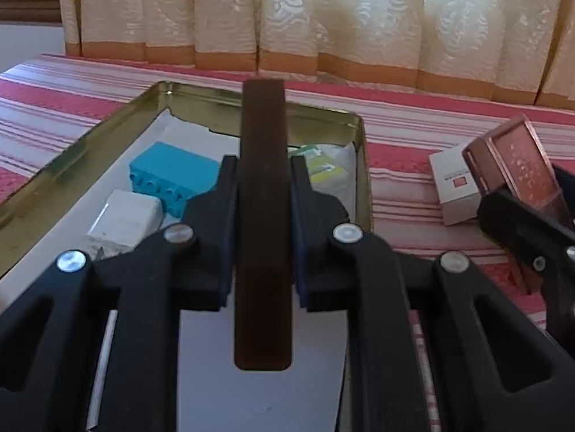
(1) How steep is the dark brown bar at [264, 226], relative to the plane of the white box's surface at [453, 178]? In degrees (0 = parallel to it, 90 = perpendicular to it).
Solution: 36 degrees.
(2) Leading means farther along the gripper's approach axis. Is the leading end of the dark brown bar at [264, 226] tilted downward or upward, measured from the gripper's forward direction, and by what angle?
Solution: Up by 38 degrees.
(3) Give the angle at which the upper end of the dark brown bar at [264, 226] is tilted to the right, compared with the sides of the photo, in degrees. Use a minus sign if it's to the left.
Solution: 1
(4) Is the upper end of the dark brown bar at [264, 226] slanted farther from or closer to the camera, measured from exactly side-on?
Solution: Farther.
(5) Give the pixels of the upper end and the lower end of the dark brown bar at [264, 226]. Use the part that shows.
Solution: [265, 79] and [262, 370]
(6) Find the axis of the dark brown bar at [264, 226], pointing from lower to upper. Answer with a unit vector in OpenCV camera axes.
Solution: (-0.02, -0.97, 0.24)
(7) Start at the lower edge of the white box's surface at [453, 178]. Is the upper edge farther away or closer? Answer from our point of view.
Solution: Farther away.
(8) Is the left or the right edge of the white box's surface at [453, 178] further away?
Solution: Left.
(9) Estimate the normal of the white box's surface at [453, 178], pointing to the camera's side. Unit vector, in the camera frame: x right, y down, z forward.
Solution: (-0.38, -0.73, -0.56)
